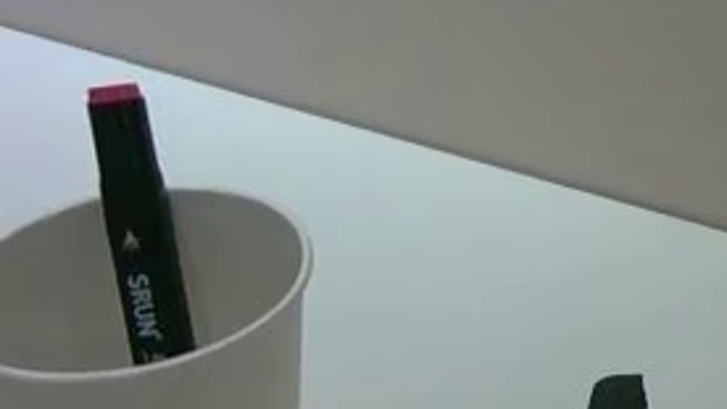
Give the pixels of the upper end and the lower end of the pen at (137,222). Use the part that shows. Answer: (112,86) and (163,359)
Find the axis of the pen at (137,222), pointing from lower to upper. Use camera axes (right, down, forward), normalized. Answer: (-0.19, -0.98, -0.04)
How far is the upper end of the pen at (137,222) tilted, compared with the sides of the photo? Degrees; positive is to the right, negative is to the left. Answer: -11
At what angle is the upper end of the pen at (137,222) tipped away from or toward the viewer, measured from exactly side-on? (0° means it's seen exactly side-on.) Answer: Toward by 1°.
